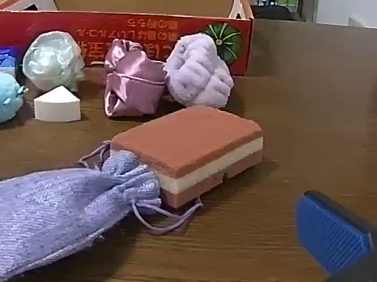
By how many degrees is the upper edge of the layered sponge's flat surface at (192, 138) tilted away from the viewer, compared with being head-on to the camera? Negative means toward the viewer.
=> 65
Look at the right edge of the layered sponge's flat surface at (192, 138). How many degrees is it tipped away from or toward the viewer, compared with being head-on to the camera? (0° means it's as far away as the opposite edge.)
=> 2° away from the viewer.
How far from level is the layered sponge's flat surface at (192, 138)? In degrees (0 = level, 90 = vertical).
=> 3°.
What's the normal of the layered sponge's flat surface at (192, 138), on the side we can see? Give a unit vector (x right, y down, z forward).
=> [0.01, -0.90, -0.44]
